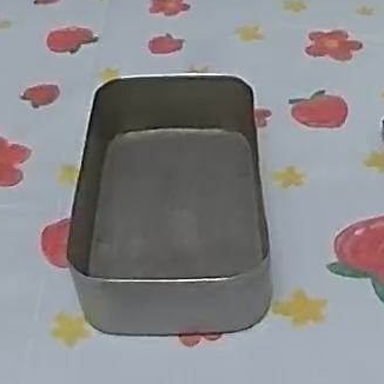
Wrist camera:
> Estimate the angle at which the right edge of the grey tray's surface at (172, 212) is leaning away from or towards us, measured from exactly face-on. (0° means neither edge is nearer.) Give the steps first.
Normal (right, down, forward): (-0.05, -0.72, -0.70)
Result: Towards by 5 degrees
